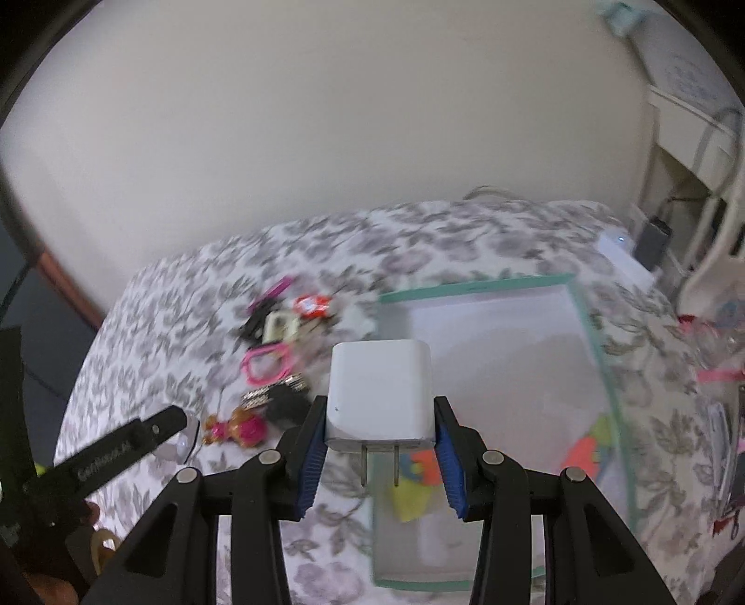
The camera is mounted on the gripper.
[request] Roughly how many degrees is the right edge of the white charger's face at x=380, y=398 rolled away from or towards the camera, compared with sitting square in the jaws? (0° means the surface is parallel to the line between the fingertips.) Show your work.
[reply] Normal (right, down, forward): [-0.05, -0.50, -0.87]
Line between the fingertips: [1.00, 0.00, -0.02]
Result: 2 deg towards
